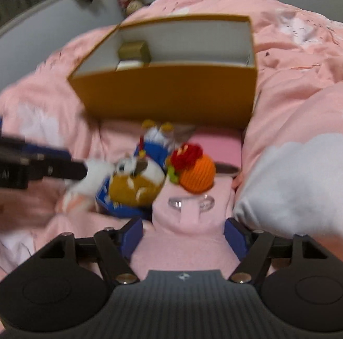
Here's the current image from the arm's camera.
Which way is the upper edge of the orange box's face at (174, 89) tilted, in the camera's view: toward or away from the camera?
toward the camera
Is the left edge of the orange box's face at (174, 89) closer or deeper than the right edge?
deeper
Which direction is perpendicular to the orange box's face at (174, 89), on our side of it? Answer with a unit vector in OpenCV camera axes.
(-0.25, 0.86, -0.45)
